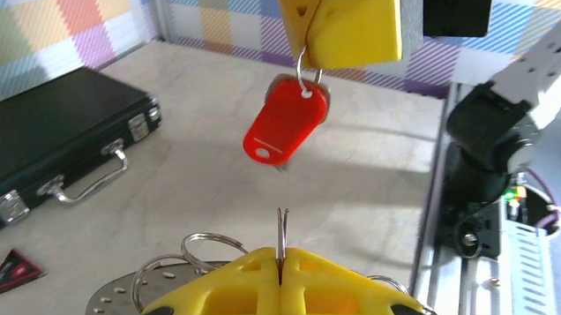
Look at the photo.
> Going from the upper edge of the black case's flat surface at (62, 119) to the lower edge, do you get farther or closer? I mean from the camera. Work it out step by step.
Normal (right, down, forward): (0.01, -0.75, -0.67)
Result: Closer.
